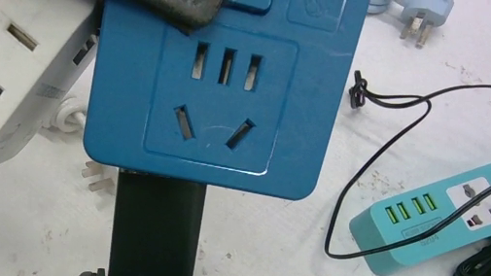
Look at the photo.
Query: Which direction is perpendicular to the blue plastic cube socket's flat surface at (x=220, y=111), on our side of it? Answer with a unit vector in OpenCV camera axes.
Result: [0.24, 0.09, -0.97]
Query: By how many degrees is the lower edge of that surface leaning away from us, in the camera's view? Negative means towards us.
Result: 2
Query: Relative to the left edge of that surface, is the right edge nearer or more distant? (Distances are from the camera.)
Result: More distant
